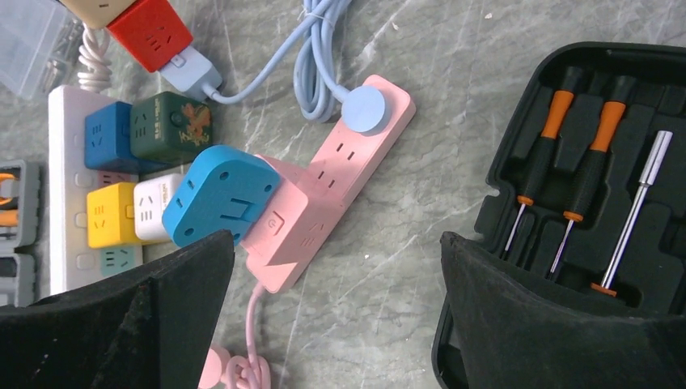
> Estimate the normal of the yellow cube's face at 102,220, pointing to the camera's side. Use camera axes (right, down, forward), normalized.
(-0.46, -0.05, -0.88)
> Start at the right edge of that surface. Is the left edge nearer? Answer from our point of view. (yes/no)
no
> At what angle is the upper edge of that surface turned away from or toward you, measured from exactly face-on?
0°
